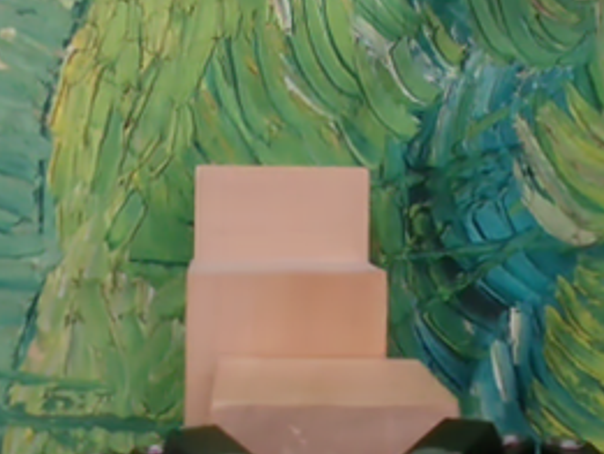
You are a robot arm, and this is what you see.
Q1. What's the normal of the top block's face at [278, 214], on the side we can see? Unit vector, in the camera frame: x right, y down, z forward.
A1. [0.07, -0.07, -1.00]

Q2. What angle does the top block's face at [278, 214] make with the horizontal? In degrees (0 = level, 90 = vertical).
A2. 7 degrees.

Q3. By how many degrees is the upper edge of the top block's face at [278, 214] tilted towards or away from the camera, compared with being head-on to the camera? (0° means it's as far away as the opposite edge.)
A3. 5 degrees away.

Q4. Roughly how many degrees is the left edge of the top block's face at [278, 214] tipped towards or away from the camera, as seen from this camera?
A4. 3 degrees towards.

